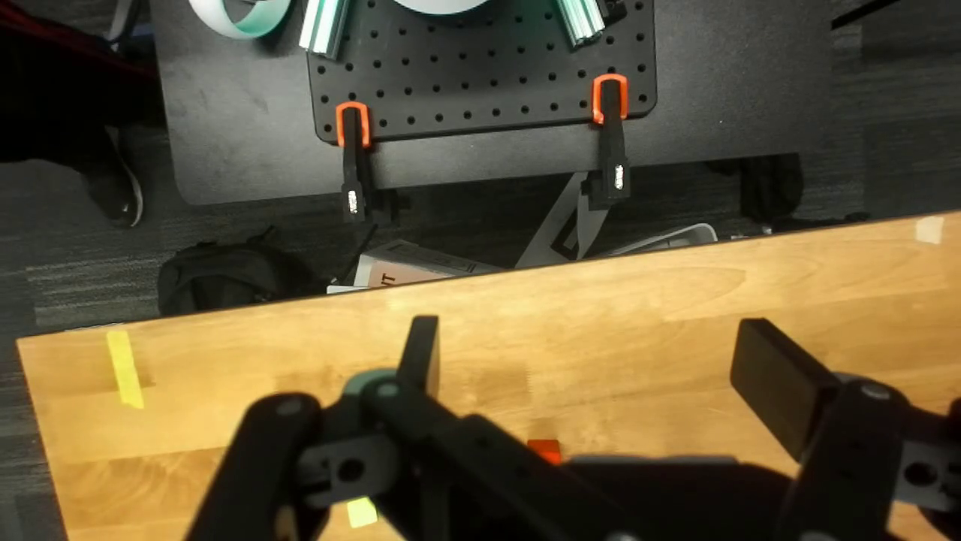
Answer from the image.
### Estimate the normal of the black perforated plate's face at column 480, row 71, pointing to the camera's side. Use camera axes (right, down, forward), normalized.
x=-0.03, y=0.12, z=-0.99

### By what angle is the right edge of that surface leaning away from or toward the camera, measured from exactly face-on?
toward the camera by 2 deg

